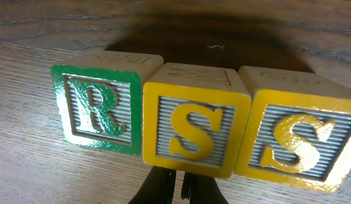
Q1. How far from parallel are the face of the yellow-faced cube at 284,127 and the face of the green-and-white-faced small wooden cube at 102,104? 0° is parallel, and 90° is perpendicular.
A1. 1 deg

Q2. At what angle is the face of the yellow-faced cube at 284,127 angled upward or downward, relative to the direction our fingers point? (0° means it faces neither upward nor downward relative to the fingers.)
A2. up by 2 deg

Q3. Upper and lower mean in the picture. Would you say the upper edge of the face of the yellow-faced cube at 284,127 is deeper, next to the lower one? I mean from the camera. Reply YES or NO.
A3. NO

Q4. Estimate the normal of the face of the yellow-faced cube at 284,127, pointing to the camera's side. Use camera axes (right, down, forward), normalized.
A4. (-0.16, 0.38, -0.91)

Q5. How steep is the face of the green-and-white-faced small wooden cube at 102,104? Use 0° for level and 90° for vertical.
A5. 1 deg

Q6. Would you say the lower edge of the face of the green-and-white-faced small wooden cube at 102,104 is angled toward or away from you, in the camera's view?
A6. away

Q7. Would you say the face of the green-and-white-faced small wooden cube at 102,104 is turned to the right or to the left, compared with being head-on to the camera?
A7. left

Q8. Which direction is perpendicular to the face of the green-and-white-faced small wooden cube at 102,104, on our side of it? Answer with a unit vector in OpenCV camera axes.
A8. (-0.15, 0.40, -0.91)

